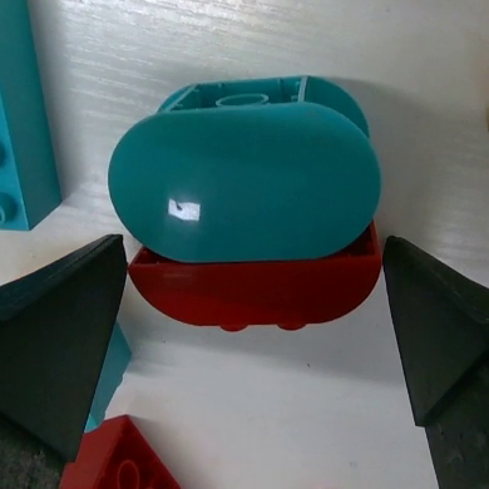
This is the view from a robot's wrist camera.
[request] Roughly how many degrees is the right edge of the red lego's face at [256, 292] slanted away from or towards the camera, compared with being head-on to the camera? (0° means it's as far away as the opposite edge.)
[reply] 7 deg towards
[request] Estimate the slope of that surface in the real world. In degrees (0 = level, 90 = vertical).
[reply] 4 deg
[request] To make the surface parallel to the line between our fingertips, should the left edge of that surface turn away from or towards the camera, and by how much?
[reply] Turn it 3 deg towards the camera
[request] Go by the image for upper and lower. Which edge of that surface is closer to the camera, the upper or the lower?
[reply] Upper
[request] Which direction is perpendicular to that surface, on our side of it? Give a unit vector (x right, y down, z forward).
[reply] [-0.11, 0.56, -0.82]
